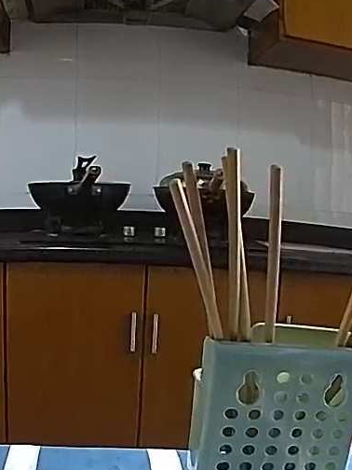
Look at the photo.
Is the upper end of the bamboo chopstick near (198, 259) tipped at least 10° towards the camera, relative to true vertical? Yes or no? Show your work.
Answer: Ends: upper (175, 179); lower (220, 339)
Axis, lower to upper (right, down, forward): x=-0.25, y=-0.86, z=-0.44
Up: x=0.06, y=-1.00, z=-0.03
Result: yes
